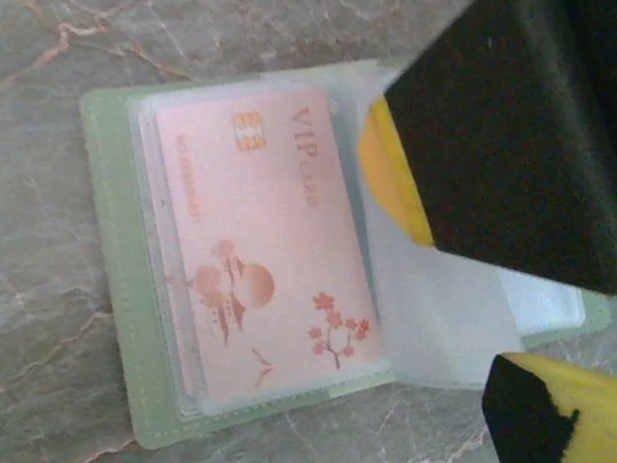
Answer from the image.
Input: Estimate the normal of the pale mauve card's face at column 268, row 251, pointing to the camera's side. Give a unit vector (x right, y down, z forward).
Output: x=0.36, y=-0.07, z=-0.93
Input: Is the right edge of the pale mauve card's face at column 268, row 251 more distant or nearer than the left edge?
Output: more distant
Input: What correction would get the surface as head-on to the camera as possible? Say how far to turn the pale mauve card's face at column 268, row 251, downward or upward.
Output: turn it downward by 2 degrees
